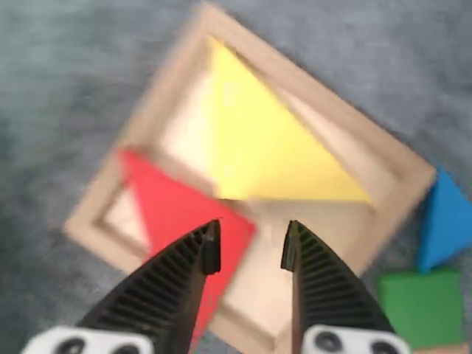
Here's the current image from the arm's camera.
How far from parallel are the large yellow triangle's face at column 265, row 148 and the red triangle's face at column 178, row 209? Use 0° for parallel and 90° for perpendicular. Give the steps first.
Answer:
Normal (right, down, forward): [-0.03, 0.13, -0.99]
Other normal: [-0.03, 0.19, -0.98]
Result: 4°
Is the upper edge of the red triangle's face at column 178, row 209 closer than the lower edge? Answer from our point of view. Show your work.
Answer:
Normal (right, down, forward): [-0.03, 0.19, -0.98]
Result: yes
